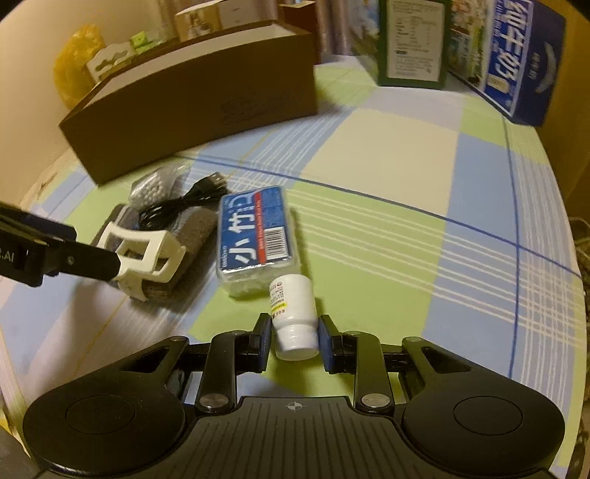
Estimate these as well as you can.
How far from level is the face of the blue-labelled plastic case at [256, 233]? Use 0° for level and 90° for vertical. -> 2°.
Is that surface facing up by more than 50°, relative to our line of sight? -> No.
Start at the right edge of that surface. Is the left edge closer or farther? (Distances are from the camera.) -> Farther.
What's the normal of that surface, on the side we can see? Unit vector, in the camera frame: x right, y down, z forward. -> [-0.10, -0.64, -0.76]
